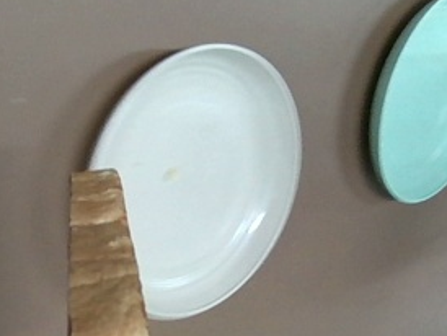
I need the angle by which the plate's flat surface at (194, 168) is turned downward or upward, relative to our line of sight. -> 16 degrees downward.
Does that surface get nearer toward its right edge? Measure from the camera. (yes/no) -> No.
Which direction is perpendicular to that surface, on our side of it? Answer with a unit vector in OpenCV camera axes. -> (0.65, 0.22, -0.73)
